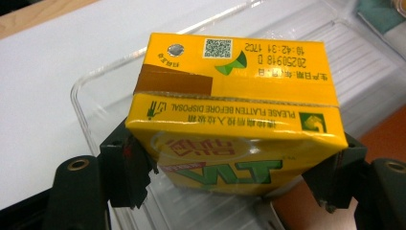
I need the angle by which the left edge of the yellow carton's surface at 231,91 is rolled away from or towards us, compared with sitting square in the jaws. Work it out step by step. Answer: Normal (right, down, forward): x=-0.03, y=-0.43, z=-0.90
Line between the fingertips: x=1.00, y=0.01, z=0.00
Result: away by 2 deg
